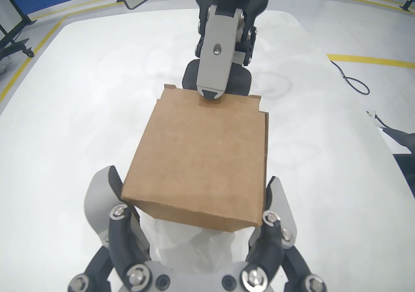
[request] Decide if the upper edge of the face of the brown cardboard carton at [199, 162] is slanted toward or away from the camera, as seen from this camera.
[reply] away
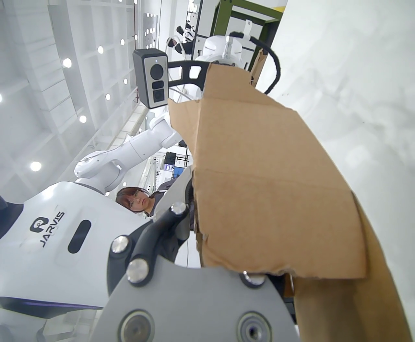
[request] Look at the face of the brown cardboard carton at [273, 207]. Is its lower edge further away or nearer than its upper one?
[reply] nearer
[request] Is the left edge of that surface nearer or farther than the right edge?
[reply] nearer
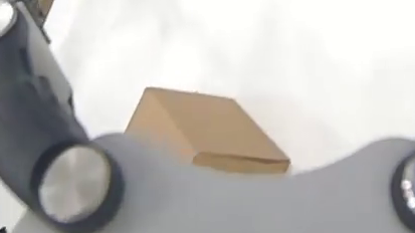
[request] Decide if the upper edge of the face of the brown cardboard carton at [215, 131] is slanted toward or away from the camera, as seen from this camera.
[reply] away
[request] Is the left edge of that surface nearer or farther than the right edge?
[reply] nearer
